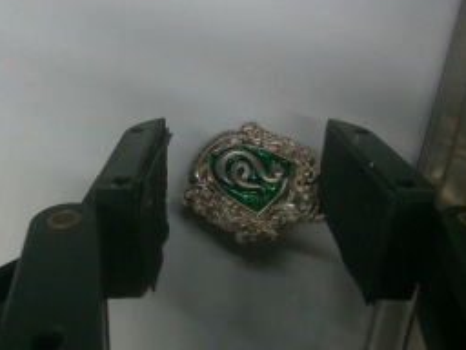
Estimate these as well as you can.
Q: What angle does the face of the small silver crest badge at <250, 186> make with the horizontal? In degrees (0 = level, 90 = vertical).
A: 6 deg
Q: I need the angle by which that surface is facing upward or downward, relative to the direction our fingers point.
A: Up by 37 deg
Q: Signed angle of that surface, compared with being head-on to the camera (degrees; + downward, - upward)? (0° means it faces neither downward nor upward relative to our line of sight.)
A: -11
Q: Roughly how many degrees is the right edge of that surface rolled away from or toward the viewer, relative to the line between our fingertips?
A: Toward by 6 deg
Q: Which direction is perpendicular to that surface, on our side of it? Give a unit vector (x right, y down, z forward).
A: x=-0.02, y=-0.22, z=-0.97
